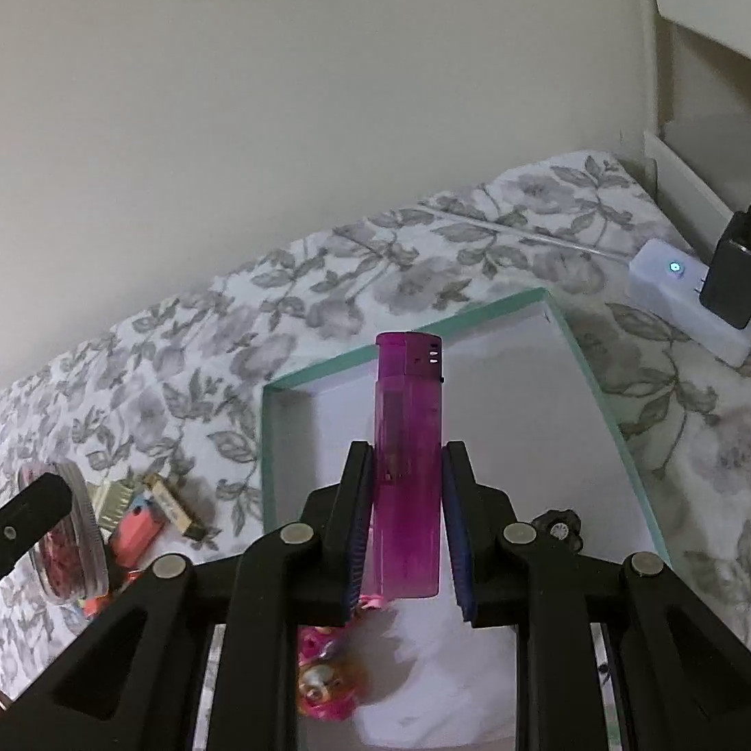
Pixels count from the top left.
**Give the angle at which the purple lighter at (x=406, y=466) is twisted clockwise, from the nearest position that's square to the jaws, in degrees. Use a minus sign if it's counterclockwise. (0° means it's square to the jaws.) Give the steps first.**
Ends: upper (x=411, y=332); lower (x=401, y=599)
Axis, lower to upper (right, down, forward): x=0.06, y=-0.96, z=0.27
Fingers: x=0.06, y=-0.33, z=0.94
Result: 3

